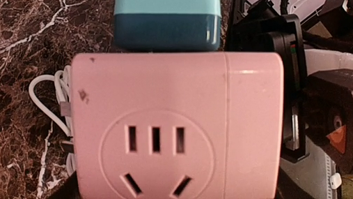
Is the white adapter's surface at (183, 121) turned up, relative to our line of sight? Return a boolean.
false
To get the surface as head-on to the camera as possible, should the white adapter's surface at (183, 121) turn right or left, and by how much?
0°
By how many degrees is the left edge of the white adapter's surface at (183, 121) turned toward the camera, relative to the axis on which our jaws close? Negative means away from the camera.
-1
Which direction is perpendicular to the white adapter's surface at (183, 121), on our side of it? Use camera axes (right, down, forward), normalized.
[-0.03, 0.14, -0.99]
